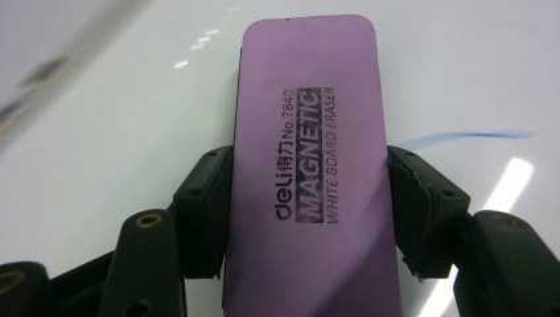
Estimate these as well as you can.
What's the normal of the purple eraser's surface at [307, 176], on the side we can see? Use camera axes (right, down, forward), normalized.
(-0.08, -0.29, -0.95)
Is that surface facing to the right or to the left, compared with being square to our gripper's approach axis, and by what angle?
Left by 6°
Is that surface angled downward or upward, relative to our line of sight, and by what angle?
Up by 13°
